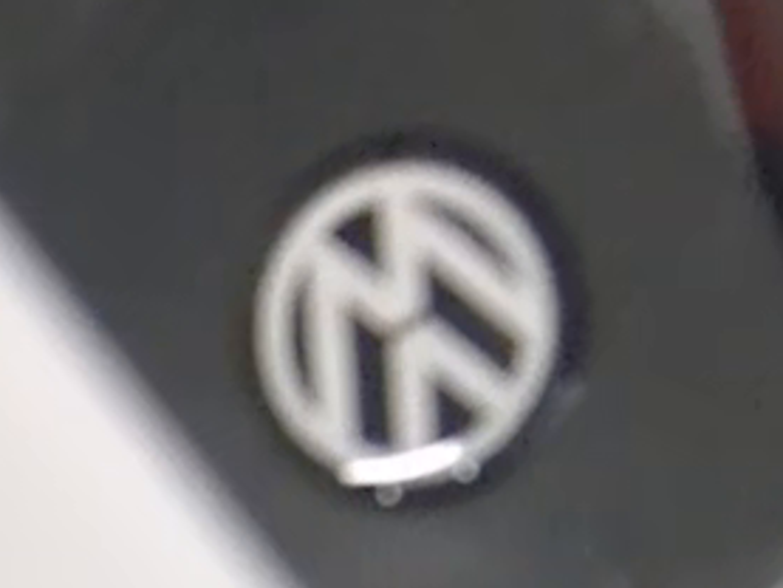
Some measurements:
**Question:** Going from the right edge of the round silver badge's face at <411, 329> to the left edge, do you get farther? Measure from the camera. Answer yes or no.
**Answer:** No.

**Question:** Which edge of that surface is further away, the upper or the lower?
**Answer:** Upper.

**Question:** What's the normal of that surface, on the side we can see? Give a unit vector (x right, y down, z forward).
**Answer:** (0.42, -0.17, -0.89)

